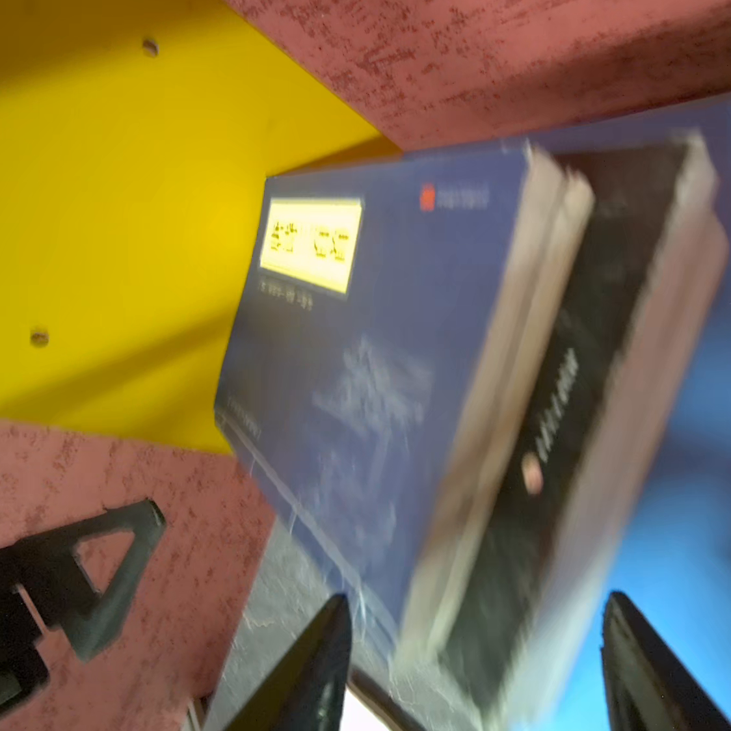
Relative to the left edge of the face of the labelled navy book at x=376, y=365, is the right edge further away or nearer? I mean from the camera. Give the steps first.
Normal (right, down, forward): (-0.84, -0.13, -0.53)
Result: nearer
